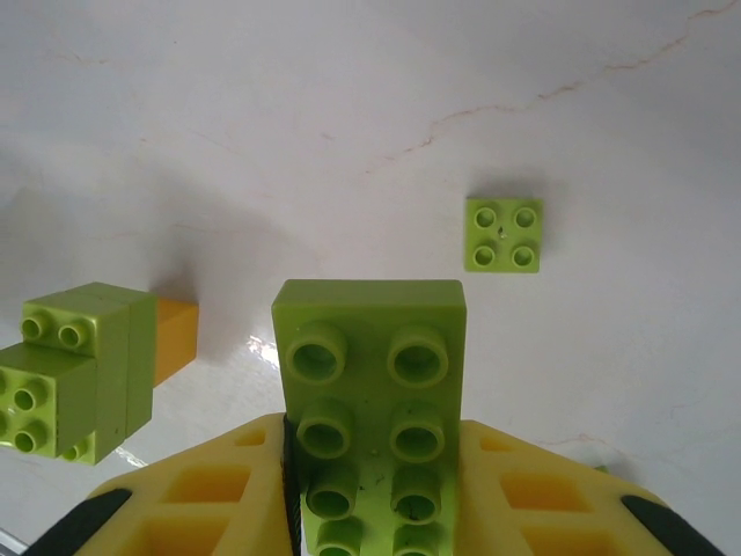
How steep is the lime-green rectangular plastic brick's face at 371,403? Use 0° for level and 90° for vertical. 9 degrees.
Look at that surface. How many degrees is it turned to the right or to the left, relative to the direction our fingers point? 4 degrees left.
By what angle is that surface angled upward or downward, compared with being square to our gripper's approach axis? 7 degrees up.
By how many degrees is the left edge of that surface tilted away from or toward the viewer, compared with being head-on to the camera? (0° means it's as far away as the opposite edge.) 6 degrees away.
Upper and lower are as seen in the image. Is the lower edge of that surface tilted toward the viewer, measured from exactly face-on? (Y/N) N
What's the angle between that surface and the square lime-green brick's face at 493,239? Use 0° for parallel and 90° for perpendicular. 11 degrees.
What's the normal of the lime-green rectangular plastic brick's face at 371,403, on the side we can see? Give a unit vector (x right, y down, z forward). [-0.08, 0.33, -0.94]
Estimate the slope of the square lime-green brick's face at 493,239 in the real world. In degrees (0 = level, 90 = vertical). 2 degrees.
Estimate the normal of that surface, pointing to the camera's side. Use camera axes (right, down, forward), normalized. [-0.16, 0.17, -0.97]
